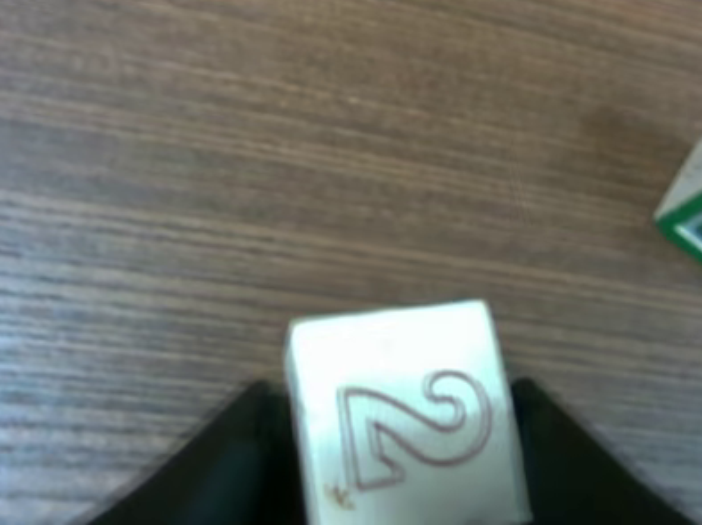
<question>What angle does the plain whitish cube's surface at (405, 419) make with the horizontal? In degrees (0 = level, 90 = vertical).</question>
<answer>4 deg</answer>
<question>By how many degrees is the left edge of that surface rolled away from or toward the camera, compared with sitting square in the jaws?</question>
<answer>toward the camera by 10 deg</answer>
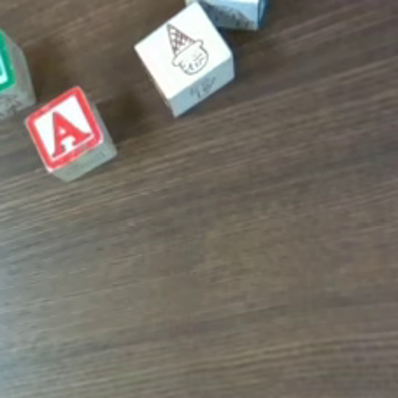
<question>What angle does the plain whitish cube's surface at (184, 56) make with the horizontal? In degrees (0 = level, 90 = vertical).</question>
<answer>1 deg</answer>
